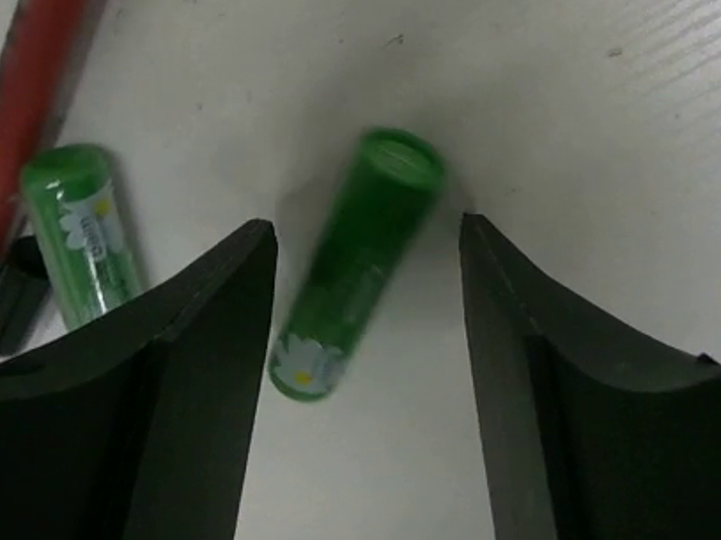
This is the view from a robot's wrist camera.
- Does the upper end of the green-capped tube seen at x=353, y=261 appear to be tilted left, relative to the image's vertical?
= No
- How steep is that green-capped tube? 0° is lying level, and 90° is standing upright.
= 9°
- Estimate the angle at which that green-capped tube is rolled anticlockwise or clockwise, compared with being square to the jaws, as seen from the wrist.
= 27° clockwise
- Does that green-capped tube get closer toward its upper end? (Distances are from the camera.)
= Yes
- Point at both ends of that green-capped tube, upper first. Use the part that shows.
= x=411, y=134 and x=290, y=396
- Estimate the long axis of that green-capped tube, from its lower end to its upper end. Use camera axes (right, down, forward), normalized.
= x=0.37, y=-0.78, z=-0.50
